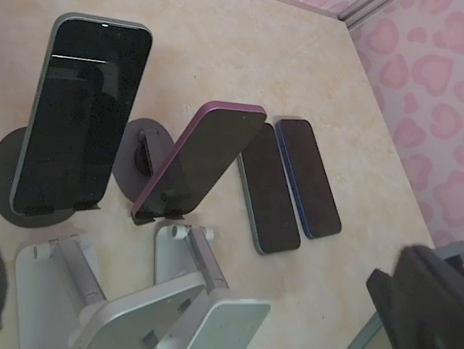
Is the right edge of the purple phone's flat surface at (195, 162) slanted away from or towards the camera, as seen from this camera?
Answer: Away from the camera.
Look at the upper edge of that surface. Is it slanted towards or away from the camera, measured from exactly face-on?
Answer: Towards the camera.
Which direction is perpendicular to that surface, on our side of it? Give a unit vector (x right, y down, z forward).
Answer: x=0.39, y=0.82, z=-0.42
